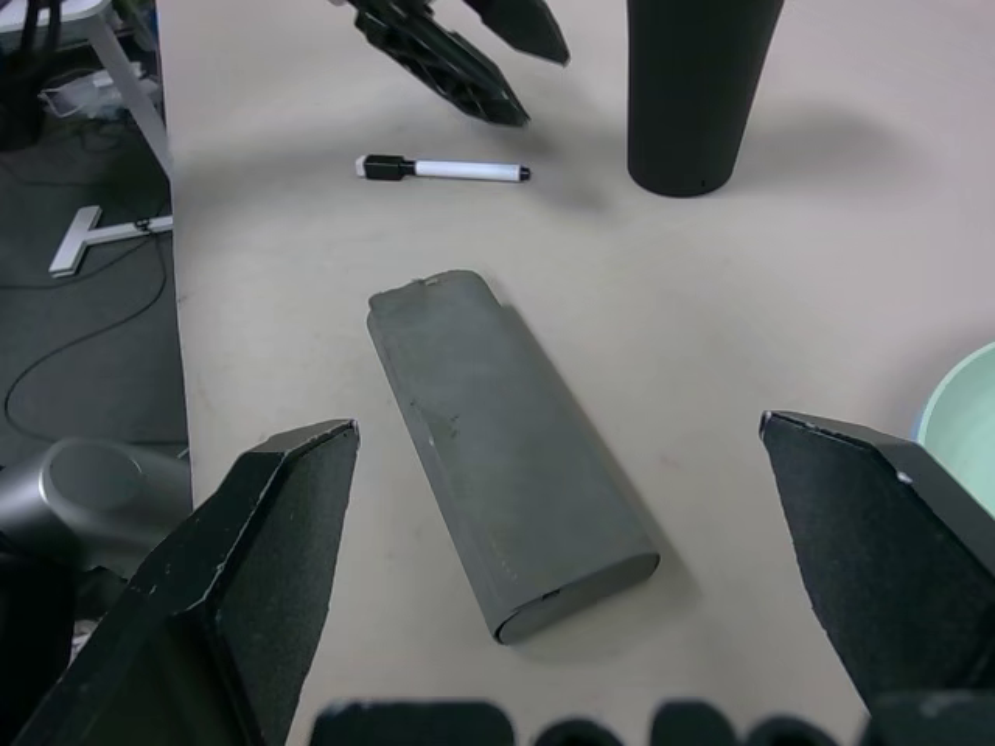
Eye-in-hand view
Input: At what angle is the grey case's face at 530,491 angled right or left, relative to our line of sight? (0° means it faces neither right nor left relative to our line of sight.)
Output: 3 degrees left
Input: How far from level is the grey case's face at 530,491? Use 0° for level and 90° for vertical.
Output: 5 degrees
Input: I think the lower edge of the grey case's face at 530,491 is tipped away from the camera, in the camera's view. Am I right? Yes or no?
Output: No
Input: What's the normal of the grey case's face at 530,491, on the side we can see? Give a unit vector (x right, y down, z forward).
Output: x=-0.09, y=-0.67, z=-0.74
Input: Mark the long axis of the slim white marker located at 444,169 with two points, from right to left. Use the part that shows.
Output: 530,173 and 356,166
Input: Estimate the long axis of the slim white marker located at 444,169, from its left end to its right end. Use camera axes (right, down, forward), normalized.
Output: x=0.97, y=0.12, z=-0.22
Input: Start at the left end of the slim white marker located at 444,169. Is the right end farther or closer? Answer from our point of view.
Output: Closer
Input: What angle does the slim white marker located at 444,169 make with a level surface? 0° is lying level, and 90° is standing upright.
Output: 1 degree
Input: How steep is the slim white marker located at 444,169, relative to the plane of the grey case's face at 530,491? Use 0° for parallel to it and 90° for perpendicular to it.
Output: 0 degrees
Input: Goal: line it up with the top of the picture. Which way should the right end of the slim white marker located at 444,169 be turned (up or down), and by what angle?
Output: Turn it 3 degrees up
